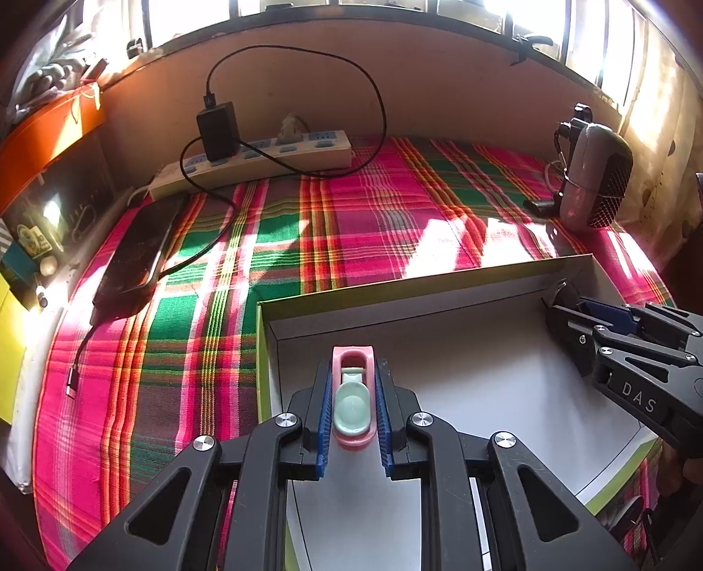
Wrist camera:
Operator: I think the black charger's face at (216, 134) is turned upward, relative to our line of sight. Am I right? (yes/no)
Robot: No.
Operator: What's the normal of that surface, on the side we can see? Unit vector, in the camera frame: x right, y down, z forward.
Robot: x=0.32, y=0.72, z=-0.61
